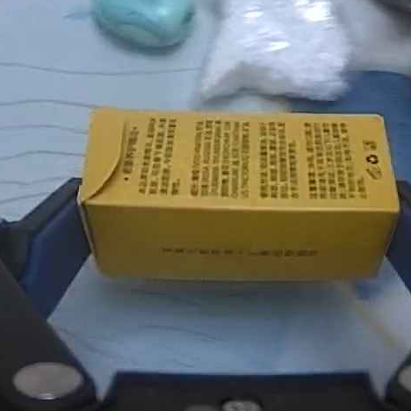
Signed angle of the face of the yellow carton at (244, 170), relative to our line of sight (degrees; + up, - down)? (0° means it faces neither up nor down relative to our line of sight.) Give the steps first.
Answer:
Normal (right, down, forward): (-0.02, -0.53, -0.85)
Result: 35
